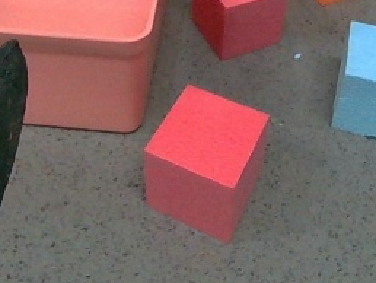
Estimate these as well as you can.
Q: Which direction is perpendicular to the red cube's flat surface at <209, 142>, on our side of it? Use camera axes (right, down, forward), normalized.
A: x=0.03, y=-0.60, z=-0.80
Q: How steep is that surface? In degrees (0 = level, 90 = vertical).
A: 1°
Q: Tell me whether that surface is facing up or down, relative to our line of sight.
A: Up
